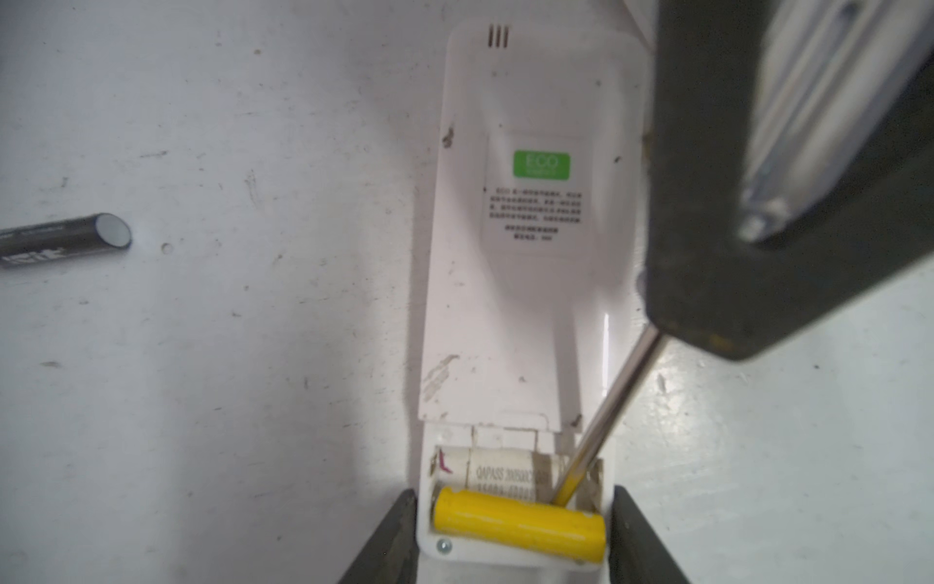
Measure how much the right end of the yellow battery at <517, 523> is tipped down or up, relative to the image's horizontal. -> Down by 12 degrees.
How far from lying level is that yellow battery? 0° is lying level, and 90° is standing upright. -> 3 degrees.
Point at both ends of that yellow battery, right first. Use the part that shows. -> <605, 542> and <434, 505>
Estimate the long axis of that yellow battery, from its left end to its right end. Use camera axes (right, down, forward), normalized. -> [0.97, 0.15, -0.18]
